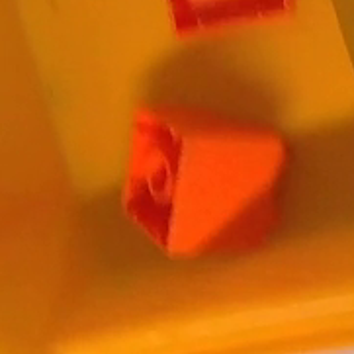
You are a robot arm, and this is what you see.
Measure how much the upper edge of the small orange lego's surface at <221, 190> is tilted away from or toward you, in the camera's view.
Toward me by 5°.
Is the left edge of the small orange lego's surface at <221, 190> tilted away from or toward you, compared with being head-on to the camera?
Toward me.
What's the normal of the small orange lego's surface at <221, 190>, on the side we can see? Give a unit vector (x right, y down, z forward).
x=0.44, y=0.06, z=-0.90
